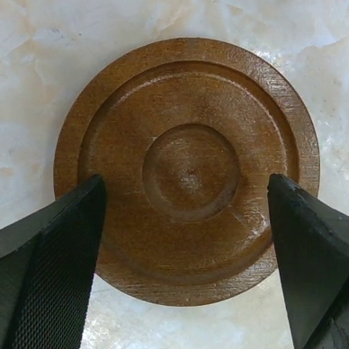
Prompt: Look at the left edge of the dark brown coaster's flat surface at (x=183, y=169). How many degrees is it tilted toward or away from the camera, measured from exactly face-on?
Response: 6° toward the camera.

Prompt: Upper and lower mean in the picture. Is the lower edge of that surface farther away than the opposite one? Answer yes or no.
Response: Yes.

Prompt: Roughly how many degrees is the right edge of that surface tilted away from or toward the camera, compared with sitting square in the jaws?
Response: 6° away from the camera.

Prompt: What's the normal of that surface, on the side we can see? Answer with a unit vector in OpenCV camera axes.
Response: [0.08, 0.15, -0.99]

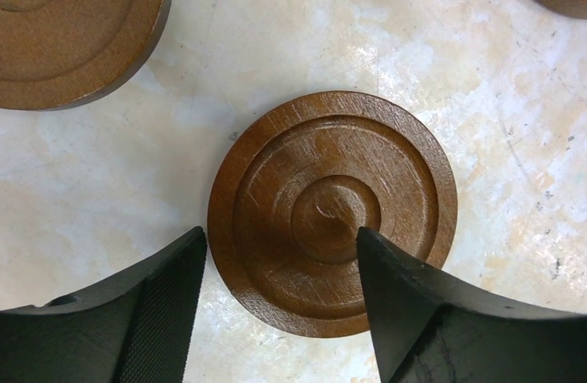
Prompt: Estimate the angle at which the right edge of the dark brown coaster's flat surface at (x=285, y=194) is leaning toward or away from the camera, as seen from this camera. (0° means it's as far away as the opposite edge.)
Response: 7° away from the camera.

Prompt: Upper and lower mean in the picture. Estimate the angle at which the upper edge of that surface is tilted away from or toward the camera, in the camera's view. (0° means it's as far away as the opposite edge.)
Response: 11° toward the camera.

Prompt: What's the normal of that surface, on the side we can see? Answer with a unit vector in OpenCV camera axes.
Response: [0.13, 0.19, -0.97]

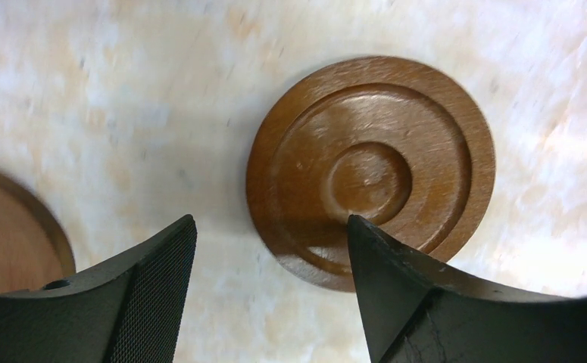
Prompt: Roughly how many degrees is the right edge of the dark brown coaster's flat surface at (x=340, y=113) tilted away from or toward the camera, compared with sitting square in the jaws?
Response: 3° toward the camera.

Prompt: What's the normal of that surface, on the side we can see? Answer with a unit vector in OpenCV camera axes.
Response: [0.02, 0.28, -0.96]

